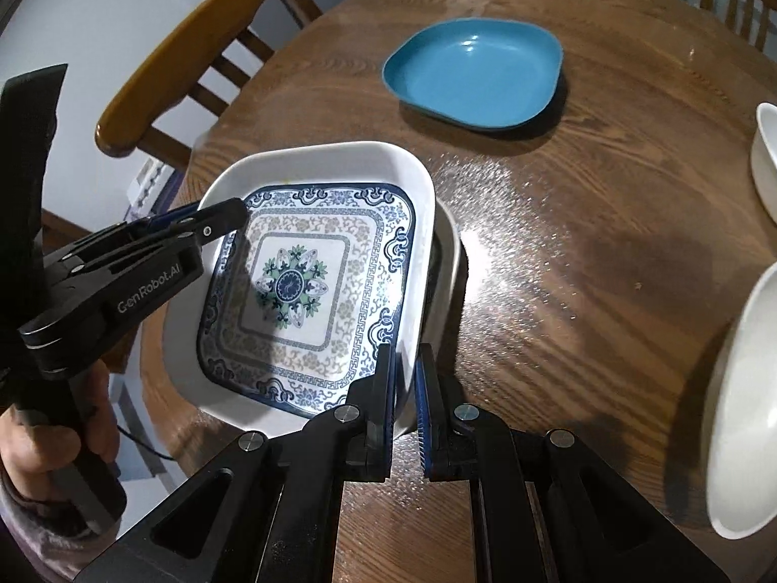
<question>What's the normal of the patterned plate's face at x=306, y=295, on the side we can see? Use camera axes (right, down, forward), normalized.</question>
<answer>[-0.21, -0.22, -0.95]</answer>
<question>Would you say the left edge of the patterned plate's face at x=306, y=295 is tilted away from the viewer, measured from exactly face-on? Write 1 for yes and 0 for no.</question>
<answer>1</answer>
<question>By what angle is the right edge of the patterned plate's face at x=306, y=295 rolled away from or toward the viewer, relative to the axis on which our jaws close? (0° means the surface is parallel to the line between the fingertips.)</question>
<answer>toward the viewer by 10°</answer>
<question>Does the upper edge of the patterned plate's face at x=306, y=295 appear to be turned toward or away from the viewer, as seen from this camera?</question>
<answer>away from the viewer</answer>
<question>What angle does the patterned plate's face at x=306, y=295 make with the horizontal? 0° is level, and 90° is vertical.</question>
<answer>7°</answer>
